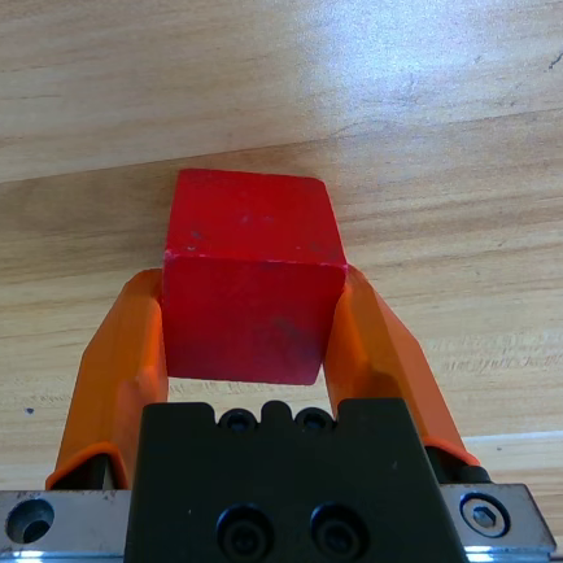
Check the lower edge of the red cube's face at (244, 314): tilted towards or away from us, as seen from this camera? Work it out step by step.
Normal (right, down, forward): x=0.09, y=0.63, z=-0.77
Result: away from us

